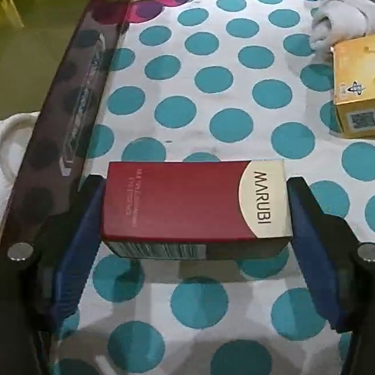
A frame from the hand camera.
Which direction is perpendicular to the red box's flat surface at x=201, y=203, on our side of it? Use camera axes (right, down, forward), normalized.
[-0.03, -0.31, -0.95]
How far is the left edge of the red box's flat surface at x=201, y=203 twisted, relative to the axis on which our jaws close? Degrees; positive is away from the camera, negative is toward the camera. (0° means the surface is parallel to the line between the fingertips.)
2
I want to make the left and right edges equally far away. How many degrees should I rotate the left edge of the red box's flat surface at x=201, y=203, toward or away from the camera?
0 deg
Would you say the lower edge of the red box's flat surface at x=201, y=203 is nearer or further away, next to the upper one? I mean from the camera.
Nearer
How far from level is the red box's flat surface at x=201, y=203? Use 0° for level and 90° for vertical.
10 deg
